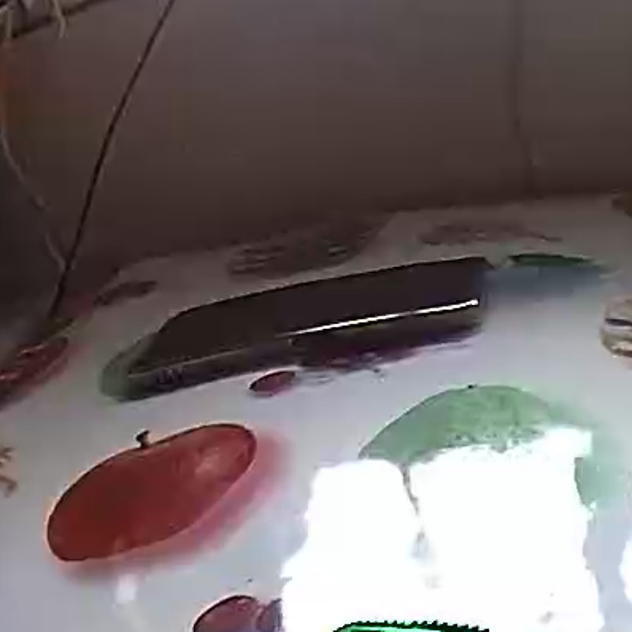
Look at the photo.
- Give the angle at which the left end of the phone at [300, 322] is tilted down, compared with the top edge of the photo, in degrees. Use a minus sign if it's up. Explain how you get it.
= Ends: left [117, 367]; right [487, 294]
Result: 11
